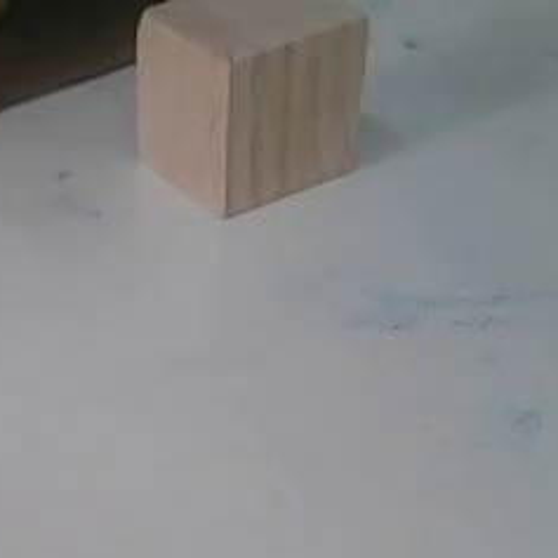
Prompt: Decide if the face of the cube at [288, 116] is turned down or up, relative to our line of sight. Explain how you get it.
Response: Normal (right, down, forward): [0.60, 0.46, -0.66]
Result: down

